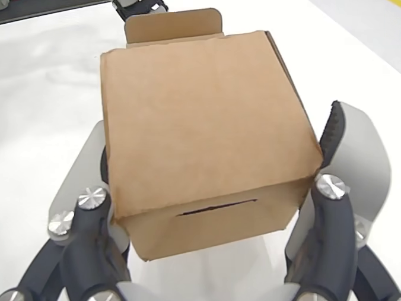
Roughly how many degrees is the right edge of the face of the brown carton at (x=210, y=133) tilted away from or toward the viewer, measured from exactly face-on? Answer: Toward by 1°.
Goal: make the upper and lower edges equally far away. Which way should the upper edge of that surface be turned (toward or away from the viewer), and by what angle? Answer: Turn it toward the viewer by 31°.
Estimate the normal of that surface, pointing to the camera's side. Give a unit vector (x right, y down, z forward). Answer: x=-0.04, y=-0.46, z=-0.89
